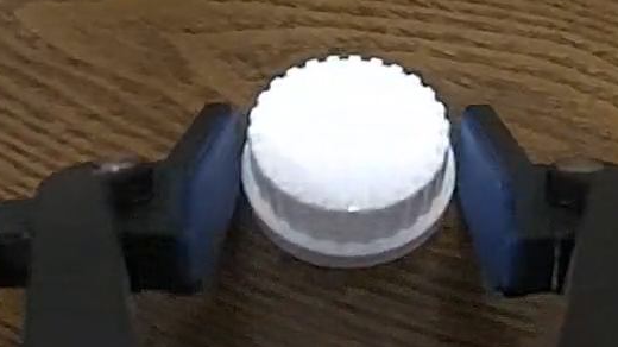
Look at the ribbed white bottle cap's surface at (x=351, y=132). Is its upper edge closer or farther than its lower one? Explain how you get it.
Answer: Normal (right, down, forward): [-0.01, -0.60, -0.80]
Result: farther
